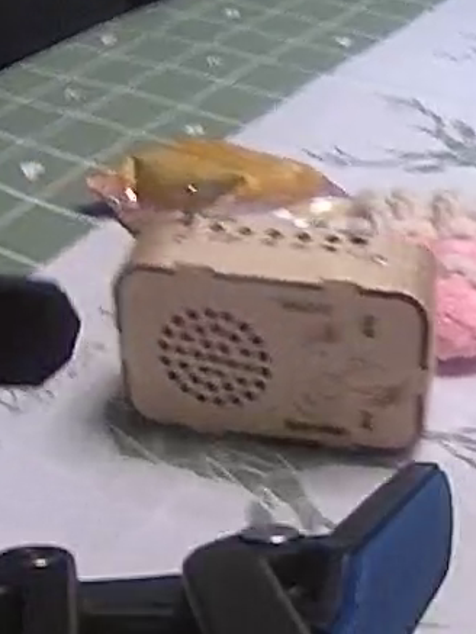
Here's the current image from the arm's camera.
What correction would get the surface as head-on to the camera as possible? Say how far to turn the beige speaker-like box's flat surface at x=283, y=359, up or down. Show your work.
Normal (right, down, forward): (-0.24, 0.51, -0.82)
Result: Turn it up by 34°.
